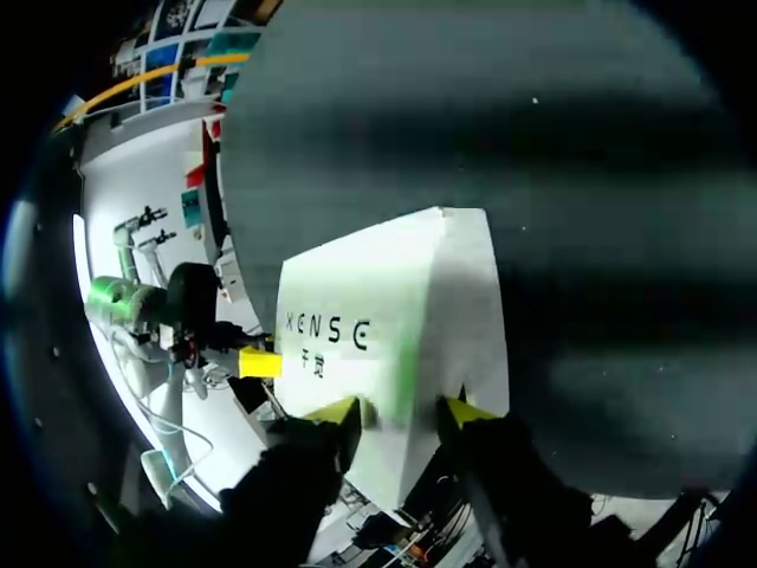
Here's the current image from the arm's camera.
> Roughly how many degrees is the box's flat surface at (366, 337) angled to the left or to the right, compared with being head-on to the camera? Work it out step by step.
Normal (right, down, forward): (-0.76, -0.13, -0.64)
Result: 52 deg to the left
